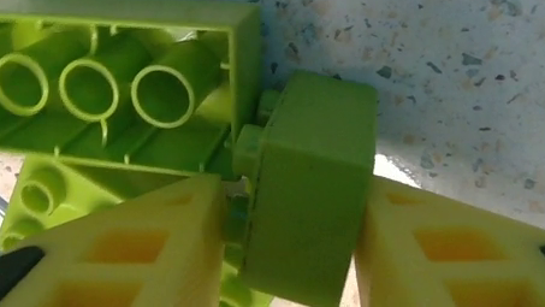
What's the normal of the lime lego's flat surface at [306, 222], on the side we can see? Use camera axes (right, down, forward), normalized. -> (-0.24, 0.48, -0.84)
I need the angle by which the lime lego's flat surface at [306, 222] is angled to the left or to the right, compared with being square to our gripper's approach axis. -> Left by 13 deg.
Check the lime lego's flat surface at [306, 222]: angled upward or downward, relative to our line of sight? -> Down.
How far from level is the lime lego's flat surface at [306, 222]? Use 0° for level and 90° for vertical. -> 1 deg.
